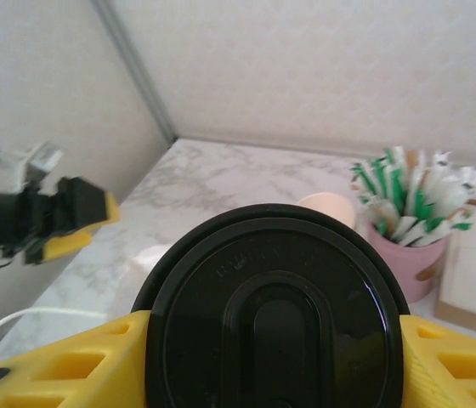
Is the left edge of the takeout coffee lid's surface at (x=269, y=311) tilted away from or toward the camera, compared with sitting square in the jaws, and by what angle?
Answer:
Toward by 3 degrees.
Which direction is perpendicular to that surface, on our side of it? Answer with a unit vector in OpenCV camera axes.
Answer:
(-0.05, -0.39, -0.92)
